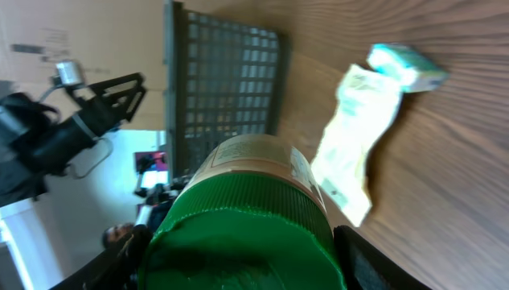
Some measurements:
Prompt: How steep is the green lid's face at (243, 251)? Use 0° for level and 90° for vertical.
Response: 66°.

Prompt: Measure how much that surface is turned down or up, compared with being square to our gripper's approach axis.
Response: Up by 9°.

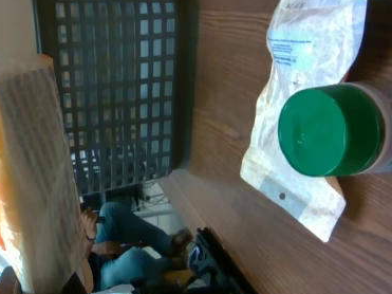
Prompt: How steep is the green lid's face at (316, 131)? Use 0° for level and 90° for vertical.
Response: 4°.

